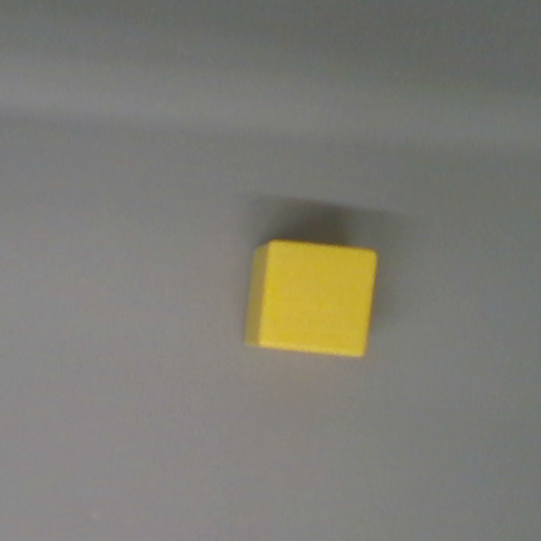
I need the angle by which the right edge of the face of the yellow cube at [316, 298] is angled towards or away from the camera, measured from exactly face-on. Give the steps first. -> Normal (right, down, forward): [0.16, -0.04, -0.99]
Result: 12° away from the camera
